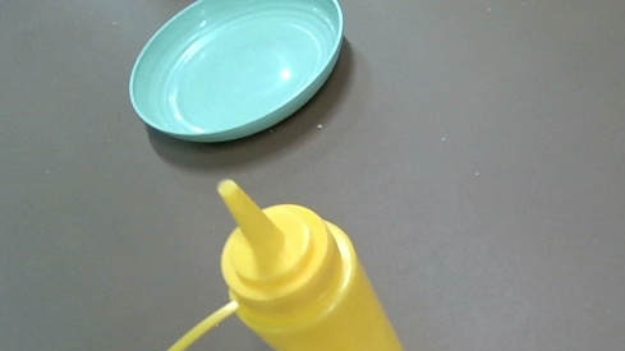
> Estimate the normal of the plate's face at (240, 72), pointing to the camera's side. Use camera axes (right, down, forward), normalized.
x=-0.34, y=-0.63, z=-0.70
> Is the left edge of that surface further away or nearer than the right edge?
further away
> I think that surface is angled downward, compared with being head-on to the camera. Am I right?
no
